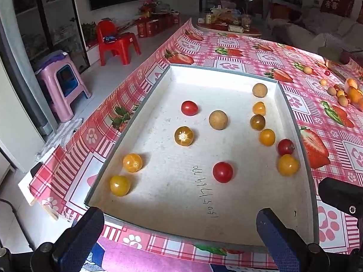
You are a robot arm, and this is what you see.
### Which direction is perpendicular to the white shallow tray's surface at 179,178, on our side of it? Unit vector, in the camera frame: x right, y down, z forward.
x=-0.01, y=-0.72, z=-0.70

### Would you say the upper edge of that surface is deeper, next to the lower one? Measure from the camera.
yes

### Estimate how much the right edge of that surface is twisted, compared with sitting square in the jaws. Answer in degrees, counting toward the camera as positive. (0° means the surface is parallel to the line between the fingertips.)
2

